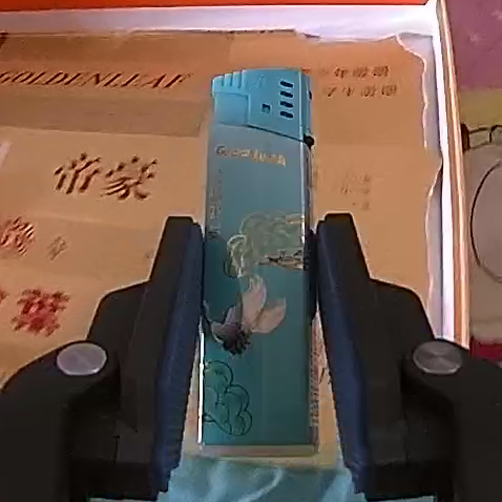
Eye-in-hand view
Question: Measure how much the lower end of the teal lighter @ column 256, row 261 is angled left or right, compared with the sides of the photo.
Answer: left by 1 degree

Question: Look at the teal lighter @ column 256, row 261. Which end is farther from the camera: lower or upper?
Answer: upper

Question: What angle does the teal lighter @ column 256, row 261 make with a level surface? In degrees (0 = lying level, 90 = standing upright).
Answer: 16 degrees

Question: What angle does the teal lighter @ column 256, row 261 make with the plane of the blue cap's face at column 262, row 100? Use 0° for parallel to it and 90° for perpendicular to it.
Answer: 4 degrees

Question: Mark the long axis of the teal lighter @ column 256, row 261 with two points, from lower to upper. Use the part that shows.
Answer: column 252, row 452 and column 260, row 68

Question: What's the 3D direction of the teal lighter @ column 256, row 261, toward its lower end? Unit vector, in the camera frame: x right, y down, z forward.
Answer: [-0.02, 0.95, -0.30]

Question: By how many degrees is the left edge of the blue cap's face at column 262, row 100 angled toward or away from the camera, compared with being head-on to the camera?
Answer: away by 3 degrees

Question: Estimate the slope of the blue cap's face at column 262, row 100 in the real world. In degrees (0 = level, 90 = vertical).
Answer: 13 degrees

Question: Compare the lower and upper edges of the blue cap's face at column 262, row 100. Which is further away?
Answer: upper

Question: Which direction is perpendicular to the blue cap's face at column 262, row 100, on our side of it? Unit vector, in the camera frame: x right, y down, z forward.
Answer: [-0.06, -0.36, -0.93]

